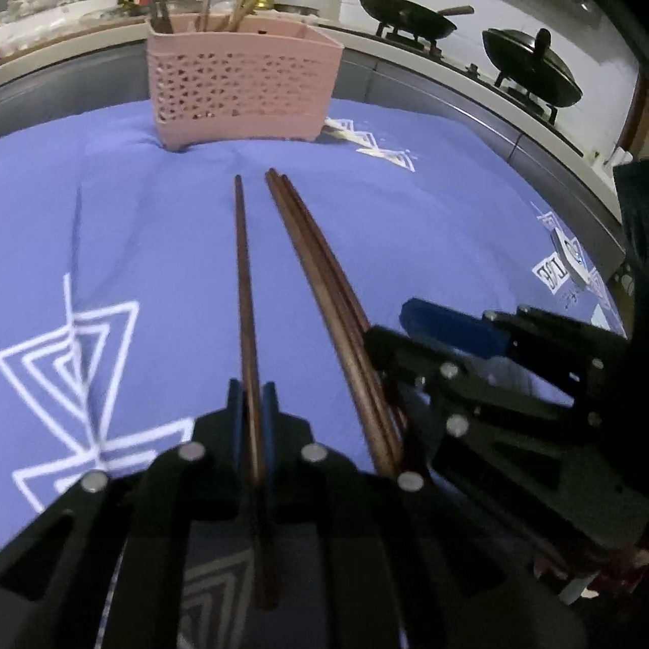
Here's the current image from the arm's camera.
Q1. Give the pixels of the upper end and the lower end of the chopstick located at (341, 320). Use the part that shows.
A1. (271, 169) and (395, 477)

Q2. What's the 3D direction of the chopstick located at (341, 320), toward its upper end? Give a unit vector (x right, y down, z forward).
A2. (-0.32, -0.84, 0.44)

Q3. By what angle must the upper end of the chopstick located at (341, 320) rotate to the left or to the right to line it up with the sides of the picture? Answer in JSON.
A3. {"turn": "right", "degrees": 22}

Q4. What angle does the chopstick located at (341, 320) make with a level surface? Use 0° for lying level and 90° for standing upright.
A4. 1 deg

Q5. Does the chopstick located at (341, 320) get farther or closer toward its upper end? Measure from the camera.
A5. farther

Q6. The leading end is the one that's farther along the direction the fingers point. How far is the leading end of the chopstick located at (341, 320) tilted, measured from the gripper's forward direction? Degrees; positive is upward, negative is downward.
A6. 43

